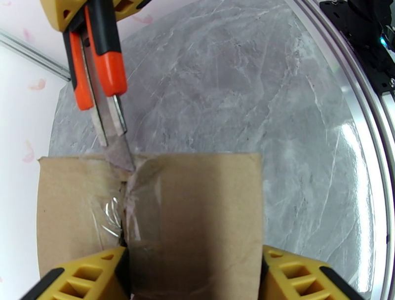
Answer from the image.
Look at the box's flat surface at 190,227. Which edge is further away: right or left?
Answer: The left edge
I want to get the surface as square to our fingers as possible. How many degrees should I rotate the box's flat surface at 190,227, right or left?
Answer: Turn it 16 degrees right
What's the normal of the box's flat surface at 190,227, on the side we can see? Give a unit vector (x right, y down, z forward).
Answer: [-0.18, -0.24, -0.96]
